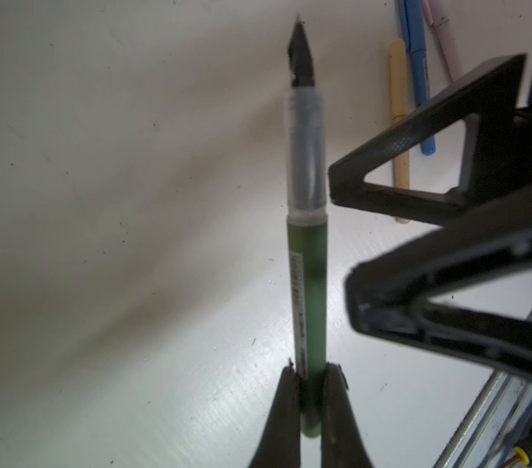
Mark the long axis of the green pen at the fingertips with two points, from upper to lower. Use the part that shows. (305, 17) and (310, 437)
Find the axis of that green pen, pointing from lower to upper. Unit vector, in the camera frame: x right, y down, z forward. (-0.06, -0.95, -0.32)
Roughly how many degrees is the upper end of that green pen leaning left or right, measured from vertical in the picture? 1° left
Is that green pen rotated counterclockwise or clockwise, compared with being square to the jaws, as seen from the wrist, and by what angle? 1° counterclockwise
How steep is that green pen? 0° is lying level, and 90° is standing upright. 19°
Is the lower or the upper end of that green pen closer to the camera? The upper end
